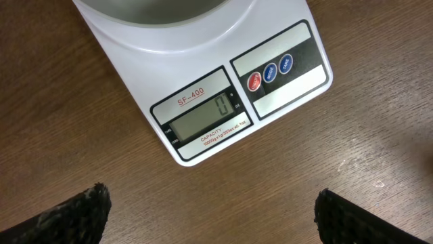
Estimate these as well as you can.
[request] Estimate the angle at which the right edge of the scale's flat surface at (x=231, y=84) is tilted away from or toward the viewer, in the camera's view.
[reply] Away by 10 degrees.
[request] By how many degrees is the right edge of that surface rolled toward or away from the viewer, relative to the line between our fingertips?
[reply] Away by 6 degrees.
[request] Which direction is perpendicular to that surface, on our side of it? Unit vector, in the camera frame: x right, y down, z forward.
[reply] (0.11, 0.25, -0.96)
